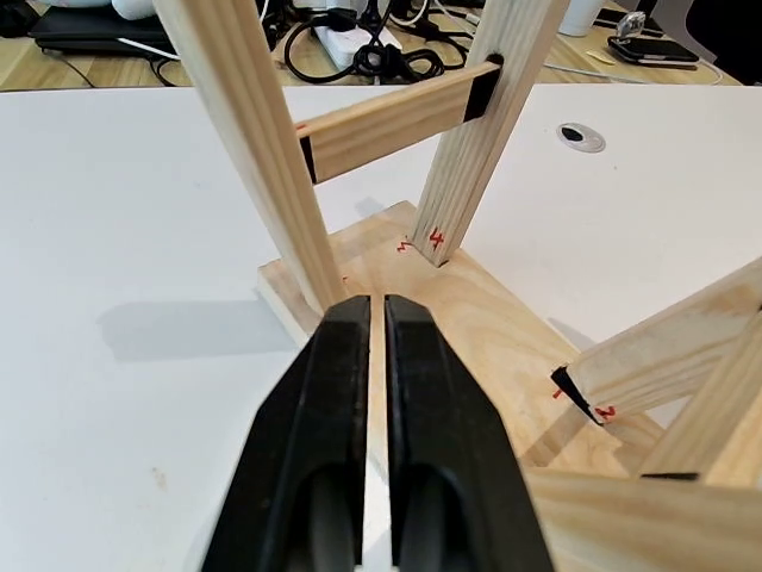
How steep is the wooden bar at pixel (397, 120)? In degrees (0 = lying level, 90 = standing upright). 2 degrees
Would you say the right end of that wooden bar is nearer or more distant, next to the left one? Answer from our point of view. more distant
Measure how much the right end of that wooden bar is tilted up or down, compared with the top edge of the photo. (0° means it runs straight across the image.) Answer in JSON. {"direction": "up", "degrees": 21}
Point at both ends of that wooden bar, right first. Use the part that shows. (502, 79) and (303, 157)
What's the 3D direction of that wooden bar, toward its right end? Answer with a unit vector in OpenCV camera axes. x=0.75, y=-0.48, z=0.45
